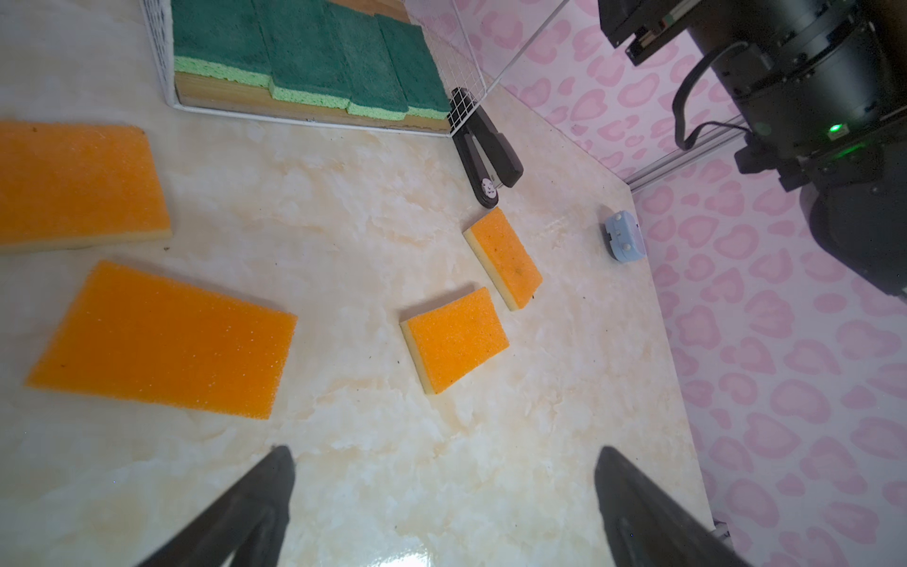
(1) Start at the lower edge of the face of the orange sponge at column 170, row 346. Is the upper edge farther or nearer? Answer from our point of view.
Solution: farther
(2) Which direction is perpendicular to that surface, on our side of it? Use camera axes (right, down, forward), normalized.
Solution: x=0.65, y=-0.32, z=-0.69
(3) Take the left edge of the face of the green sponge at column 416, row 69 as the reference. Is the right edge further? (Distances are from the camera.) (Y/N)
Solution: Y
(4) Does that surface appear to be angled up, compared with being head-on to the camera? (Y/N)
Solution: Y
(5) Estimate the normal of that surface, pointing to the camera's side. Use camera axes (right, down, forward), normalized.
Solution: x=0.59, y=-0.30, z=-0.75
